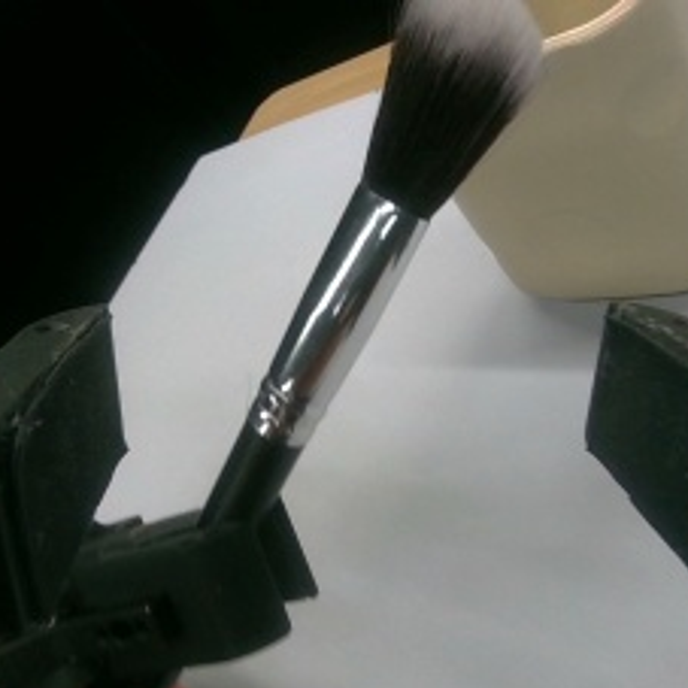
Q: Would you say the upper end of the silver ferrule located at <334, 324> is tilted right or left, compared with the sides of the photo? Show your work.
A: Ends: upper <398, 203>; lower <271, 442>
Result: right
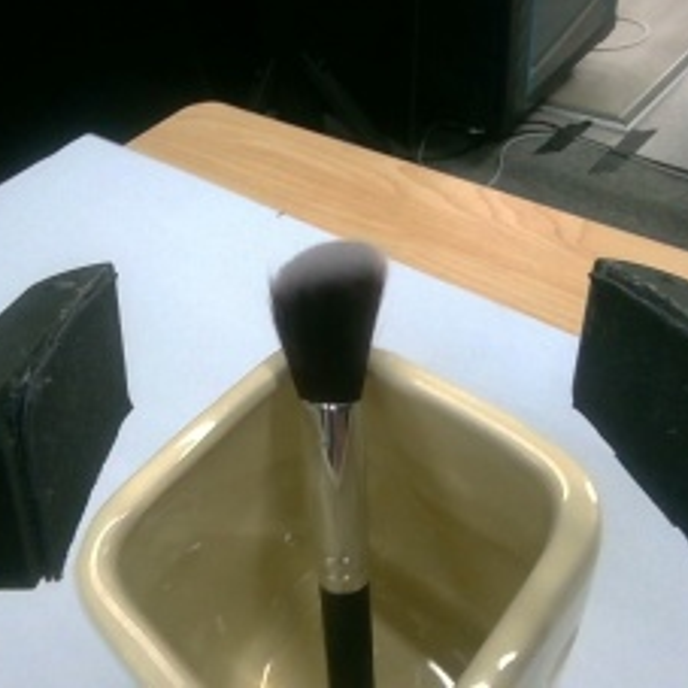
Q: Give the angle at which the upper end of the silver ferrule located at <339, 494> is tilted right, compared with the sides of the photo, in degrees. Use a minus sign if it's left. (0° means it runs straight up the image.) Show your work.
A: Ends: upper <335, 403>; lower <344, 592>
Result: -3
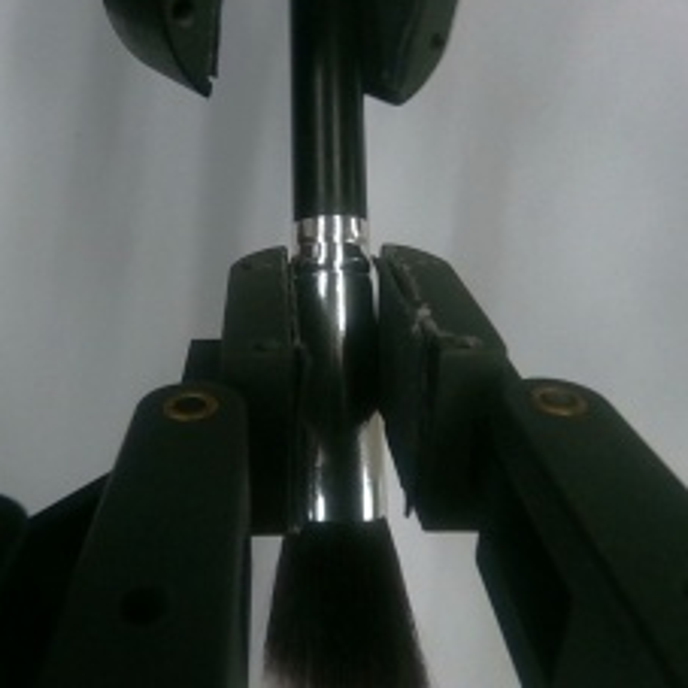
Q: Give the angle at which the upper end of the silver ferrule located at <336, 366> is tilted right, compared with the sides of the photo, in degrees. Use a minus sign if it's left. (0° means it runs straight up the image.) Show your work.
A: Ends: upper <329, 216>; lower <344, 520>
Result: -3
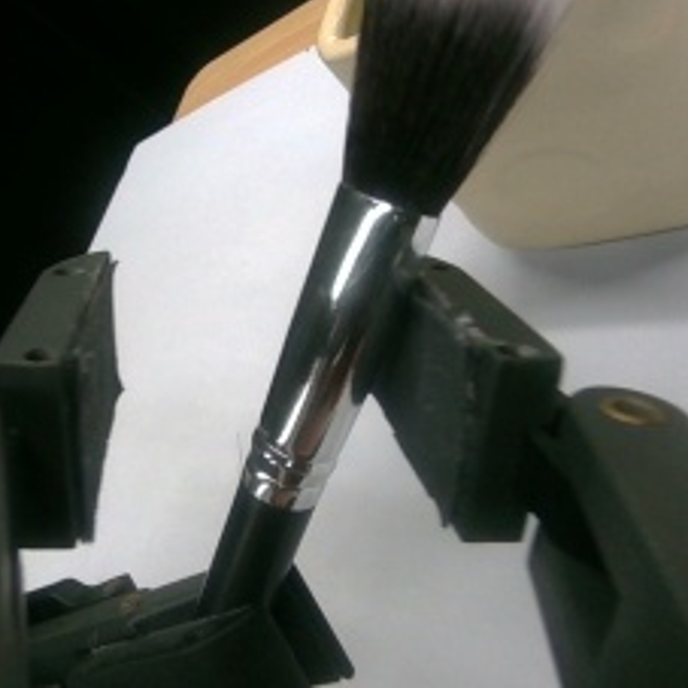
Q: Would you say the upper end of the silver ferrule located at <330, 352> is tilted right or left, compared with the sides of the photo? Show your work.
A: Ends: upper <376, 194>; lower <283, 508>
Result: right
